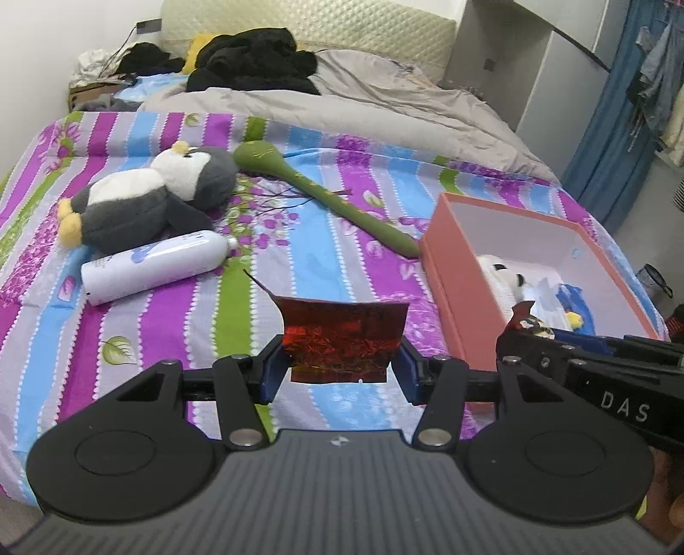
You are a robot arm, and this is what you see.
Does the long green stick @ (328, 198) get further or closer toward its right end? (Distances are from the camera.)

Closer

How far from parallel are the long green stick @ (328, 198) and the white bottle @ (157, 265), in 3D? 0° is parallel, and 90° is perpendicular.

77 degrees

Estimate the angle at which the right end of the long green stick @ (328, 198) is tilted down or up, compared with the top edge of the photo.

Down by 31 degrees

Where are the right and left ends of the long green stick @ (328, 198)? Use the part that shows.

(419, 256) and (237, 145)

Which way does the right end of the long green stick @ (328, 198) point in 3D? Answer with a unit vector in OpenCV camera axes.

(0.78, 0.56, -0.29)

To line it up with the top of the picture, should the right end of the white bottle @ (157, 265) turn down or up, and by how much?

Turn it down by 17 degrees

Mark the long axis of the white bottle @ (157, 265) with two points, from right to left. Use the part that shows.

(234, 243) and (83, 289)

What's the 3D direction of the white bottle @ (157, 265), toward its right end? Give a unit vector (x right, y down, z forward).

(0.73, -0.29, 0.61)

